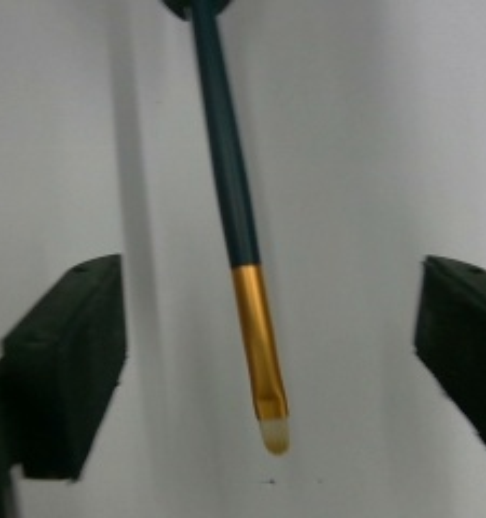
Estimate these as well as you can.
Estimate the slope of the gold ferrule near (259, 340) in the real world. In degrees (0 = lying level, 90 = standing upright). 3 degrees
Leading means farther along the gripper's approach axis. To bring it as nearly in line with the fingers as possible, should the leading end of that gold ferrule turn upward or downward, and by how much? Turn it 71 degrees downward
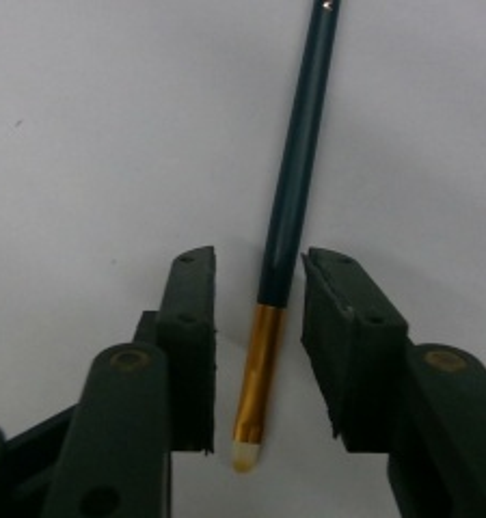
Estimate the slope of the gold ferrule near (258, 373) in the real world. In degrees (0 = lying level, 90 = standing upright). 0 degrees
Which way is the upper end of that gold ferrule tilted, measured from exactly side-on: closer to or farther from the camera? Closer to the camera
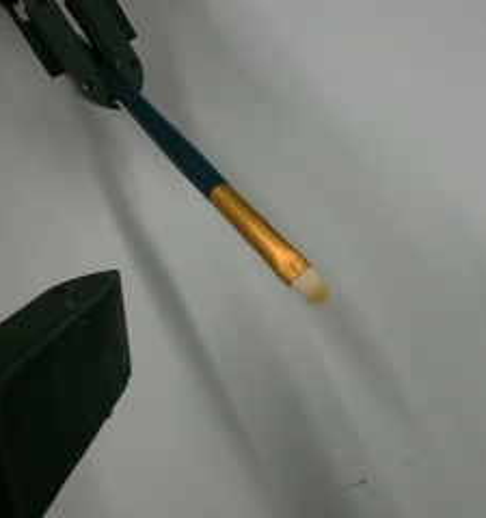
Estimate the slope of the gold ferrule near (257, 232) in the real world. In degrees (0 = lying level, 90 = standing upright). 13 degrees
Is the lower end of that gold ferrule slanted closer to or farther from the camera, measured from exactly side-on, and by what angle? 34 degrees closer to the camera
